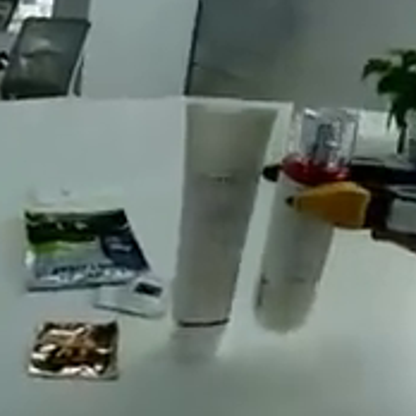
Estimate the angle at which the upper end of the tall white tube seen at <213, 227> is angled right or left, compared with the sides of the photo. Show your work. Ends: upper <234, 101>; lower <192, 354>
Result: Right by 10°
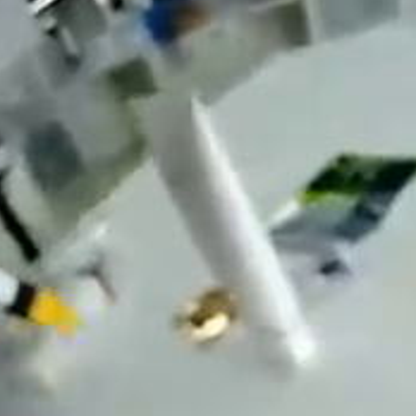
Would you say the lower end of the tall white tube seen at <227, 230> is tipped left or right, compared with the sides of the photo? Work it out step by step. Ends: lower <302, 366>; upper <154, 92>
Result: Right
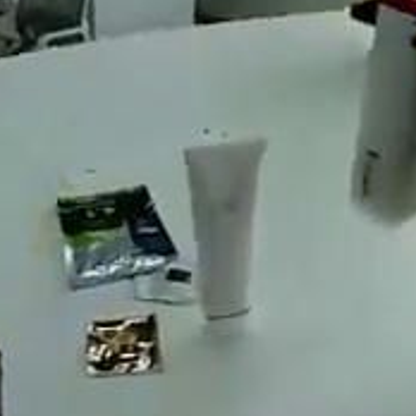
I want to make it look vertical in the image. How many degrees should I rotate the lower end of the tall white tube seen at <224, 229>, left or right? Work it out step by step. Ends: lower <225, 319>; upper <224, 138>
Result: 0°
